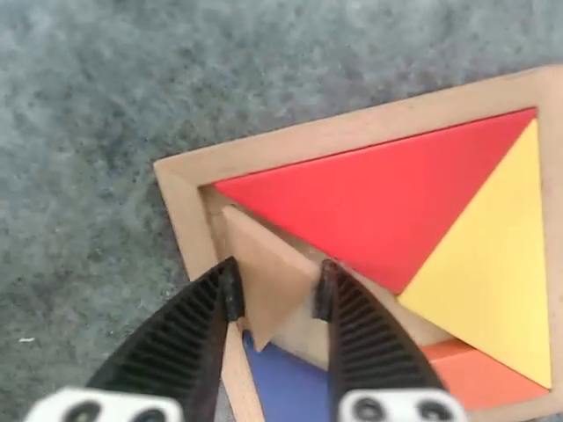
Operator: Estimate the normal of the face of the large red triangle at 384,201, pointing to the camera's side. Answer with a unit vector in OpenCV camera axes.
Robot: x=0.04, y=0.25, z=-0.97
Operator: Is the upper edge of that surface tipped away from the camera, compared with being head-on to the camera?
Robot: No.
